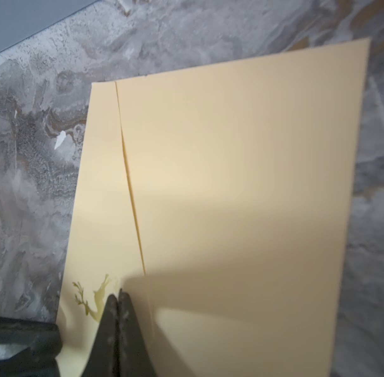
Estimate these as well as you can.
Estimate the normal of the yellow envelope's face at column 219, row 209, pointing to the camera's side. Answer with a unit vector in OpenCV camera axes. x=-0.23, y=-0.12, z=-0.97
